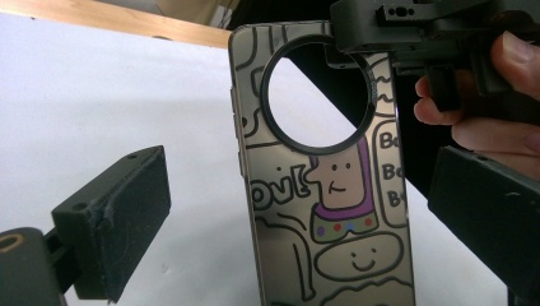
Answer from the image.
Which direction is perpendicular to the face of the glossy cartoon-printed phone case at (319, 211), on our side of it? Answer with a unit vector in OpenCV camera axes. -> (0.12, 0.02, -0.99)
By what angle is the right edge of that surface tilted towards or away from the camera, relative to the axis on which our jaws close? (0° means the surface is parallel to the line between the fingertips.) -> Away from the camera by 7°.
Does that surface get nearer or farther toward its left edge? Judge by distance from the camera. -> Nearer.
